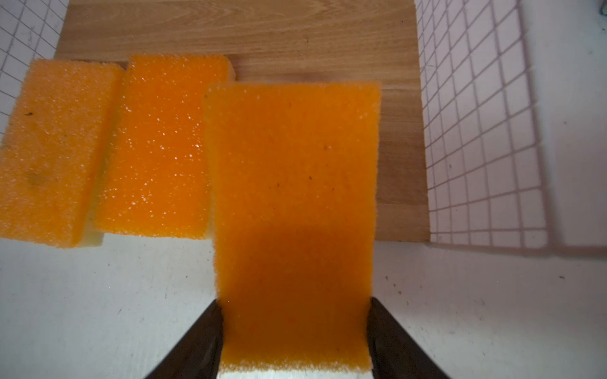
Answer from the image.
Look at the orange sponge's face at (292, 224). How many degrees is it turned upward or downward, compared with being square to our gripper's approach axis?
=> up by 21 degrees
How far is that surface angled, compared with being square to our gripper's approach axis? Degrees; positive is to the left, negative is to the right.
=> 2
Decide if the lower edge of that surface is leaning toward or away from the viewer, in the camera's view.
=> away
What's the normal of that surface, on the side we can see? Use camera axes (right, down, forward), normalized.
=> [0.03, 0.11, -0.99]
